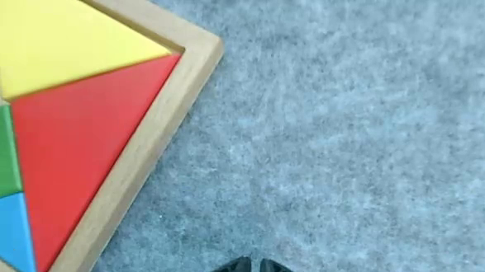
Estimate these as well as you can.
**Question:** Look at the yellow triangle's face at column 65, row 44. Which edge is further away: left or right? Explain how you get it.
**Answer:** Normal (right, down, forward): (-0.14, -0.29, -0.95)
Result: Left

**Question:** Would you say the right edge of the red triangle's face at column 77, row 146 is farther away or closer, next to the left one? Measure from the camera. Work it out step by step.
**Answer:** Normal (right, down, forward): (-0.12, -0.29, -0.95)
Result: Closer

